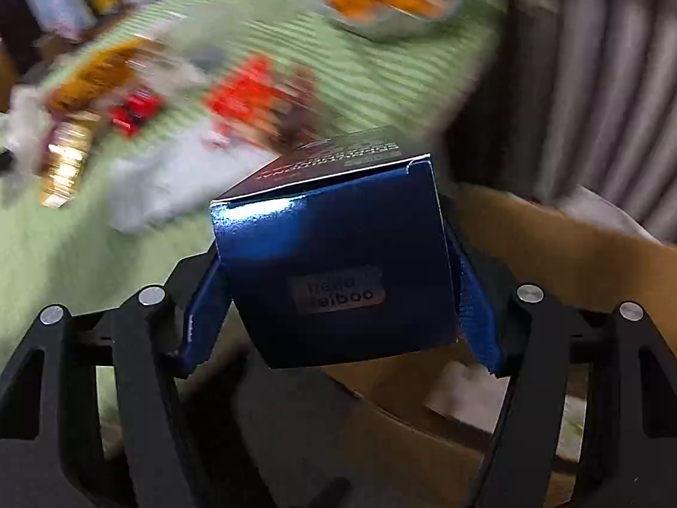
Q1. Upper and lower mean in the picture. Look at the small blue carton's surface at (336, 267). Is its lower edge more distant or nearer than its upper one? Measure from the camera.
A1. More distant

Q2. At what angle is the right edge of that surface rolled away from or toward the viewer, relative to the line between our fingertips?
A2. 3 degrees toward

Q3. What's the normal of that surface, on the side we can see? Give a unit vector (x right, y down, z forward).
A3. x=-0.06, y=0.38, z=-0.92

